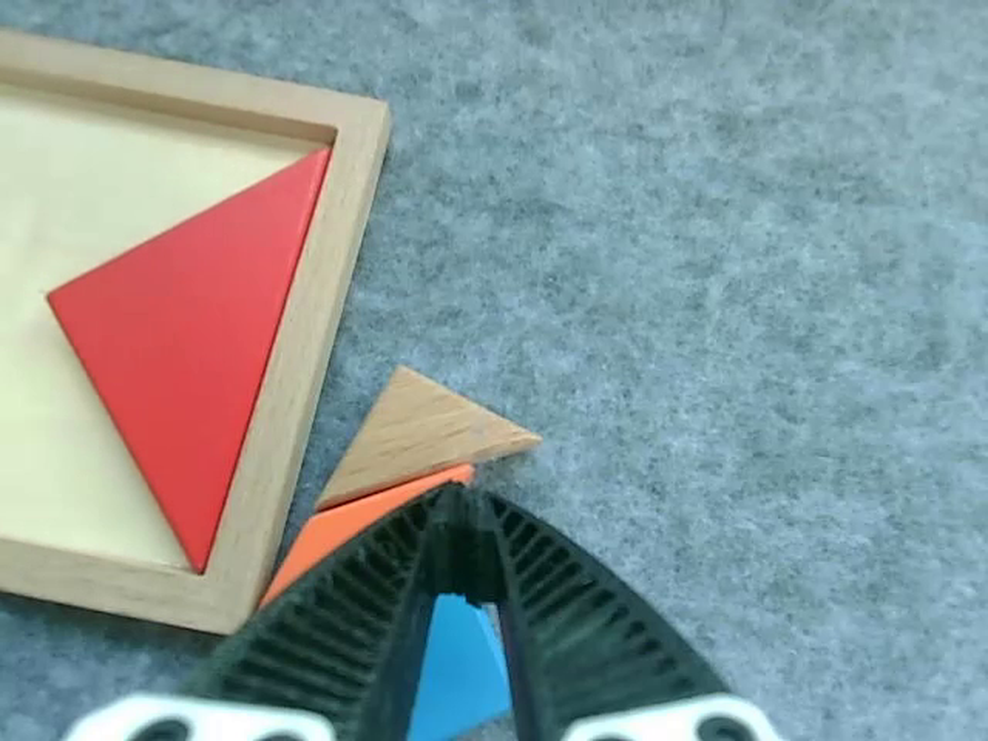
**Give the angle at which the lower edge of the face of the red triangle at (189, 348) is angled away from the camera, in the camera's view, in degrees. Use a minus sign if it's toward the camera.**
-19

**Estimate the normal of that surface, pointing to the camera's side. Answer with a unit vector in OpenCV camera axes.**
[0.03, -0.27, -0.96]

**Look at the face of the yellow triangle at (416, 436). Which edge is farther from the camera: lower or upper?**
Upper.

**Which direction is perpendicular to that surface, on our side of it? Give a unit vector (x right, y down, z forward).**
[-0.01, -0.29, -0.96]

